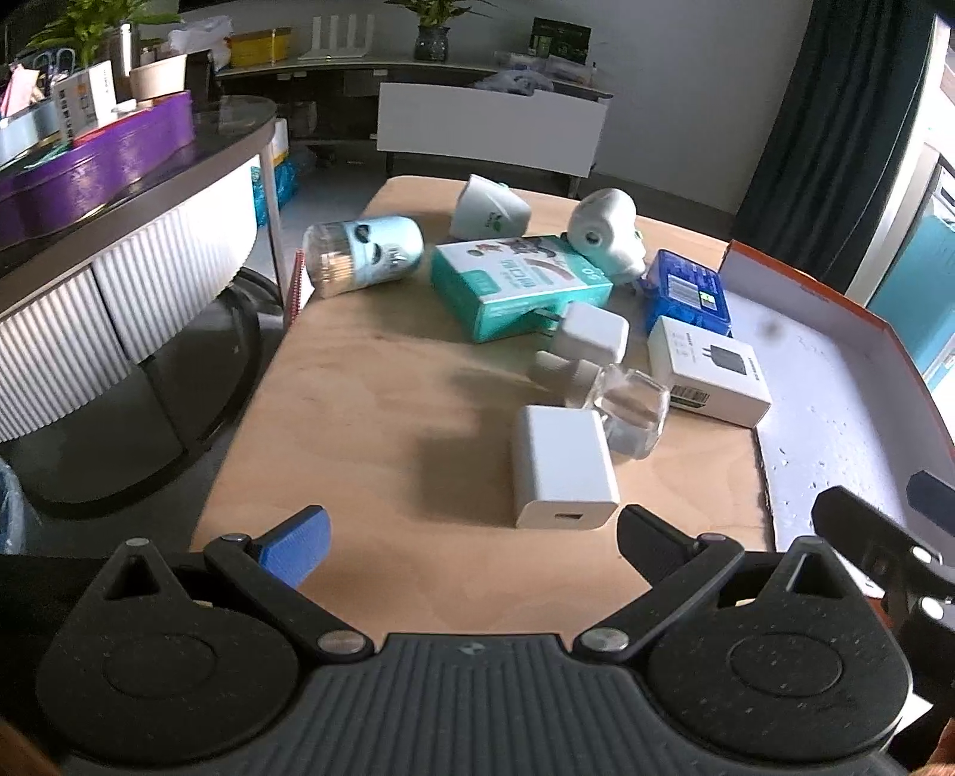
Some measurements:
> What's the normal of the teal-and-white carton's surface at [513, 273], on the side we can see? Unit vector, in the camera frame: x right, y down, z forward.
[0.13, -0.69, -0.72]
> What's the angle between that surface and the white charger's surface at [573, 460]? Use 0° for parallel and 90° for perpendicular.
2 degrees.
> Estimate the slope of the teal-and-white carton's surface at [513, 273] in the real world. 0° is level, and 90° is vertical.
1 degree.
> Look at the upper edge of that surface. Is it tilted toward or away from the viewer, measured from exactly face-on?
Away.
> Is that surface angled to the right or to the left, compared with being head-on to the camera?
Right.
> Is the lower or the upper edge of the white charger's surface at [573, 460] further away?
Upper.
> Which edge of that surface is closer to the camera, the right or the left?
Left.
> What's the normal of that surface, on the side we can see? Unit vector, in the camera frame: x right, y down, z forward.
[0.12, -0.66, -0.74]
